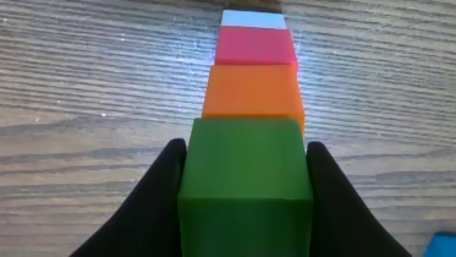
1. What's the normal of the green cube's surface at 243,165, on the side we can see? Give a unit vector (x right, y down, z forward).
x=-0.03, y=-0.74, z=-0.68
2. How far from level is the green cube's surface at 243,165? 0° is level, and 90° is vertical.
82°.
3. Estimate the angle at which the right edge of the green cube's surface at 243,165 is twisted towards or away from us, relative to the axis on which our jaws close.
1° towards.
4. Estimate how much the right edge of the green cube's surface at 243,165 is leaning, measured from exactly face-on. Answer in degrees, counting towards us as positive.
0
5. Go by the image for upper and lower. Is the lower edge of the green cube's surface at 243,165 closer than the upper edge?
Yes.
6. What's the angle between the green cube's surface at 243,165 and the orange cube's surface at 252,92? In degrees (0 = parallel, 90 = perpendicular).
2°.
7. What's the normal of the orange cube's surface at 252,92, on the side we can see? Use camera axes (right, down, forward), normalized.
x=-0.02, y=-0.75, z=-0.66
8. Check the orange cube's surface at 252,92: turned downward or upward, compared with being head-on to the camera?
Up.
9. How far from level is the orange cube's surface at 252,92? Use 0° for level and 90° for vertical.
84°.
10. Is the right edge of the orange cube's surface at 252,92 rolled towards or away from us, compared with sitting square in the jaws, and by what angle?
1° towards.
